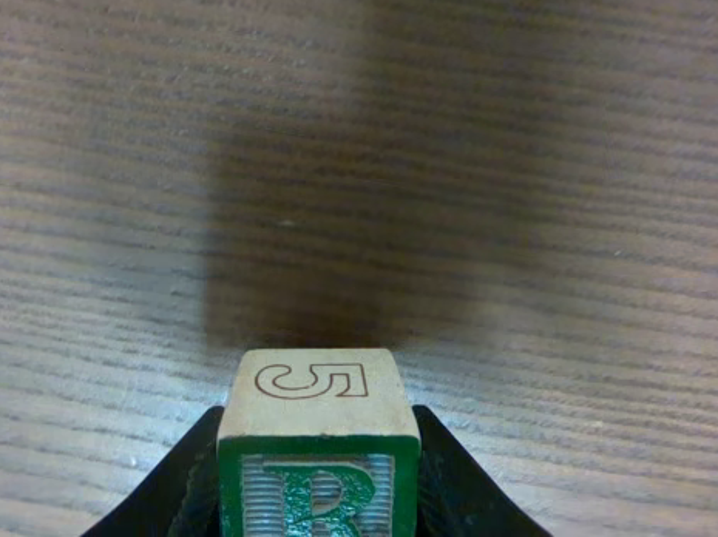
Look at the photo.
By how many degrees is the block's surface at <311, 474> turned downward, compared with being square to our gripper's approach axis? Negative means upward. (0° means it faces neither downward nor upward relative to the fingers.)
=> -11
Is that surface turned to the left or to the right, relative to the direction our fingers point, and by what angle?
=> 0 degrees
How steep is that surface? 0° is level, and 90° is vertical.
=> 5 degrees
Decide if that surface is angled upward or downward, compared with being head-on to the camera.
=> down
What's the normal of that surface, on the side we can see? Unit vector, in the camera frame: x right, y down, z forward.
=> [0.10, 0.27, -0.96]
